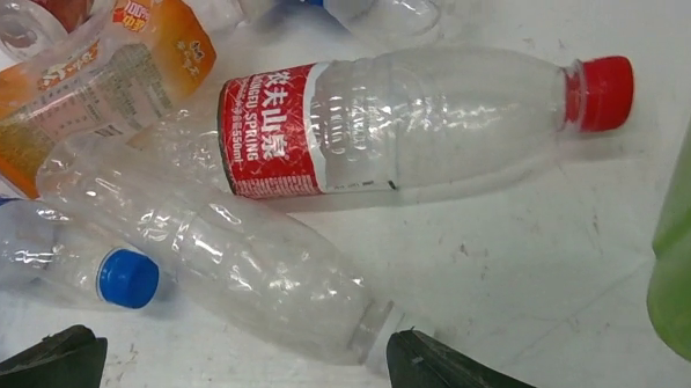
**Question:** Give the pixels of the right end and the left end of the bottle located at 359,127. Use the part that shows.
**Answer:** 632,94 and 135,156

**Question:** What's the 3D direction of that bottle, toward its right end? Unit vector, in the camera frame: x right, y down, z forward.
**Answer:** (1.00, -0.09, 0.01)

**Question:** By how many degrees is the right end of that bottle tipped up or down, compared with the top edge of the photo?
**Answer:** up by 7 deg

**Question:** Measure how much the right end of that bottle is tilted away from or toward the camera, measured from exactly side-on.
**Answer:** away by 3 deg

